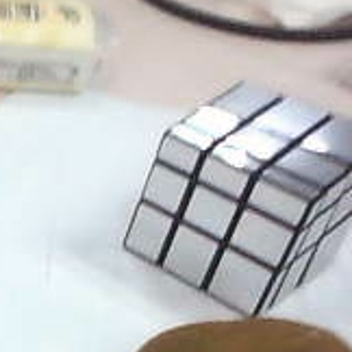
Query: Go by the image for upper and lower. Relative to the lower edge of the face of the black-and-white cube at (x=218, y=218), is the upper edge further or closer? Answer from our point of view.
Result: Closer.
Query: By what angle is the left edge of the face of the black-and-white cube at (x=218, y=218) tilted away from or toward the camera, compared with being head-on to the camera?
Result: Away by 30 degrees.
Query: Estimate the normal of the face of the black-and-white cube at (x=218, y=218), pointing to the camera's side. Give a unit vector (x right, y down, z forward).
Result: (-0.48, 0.36, -0.80)
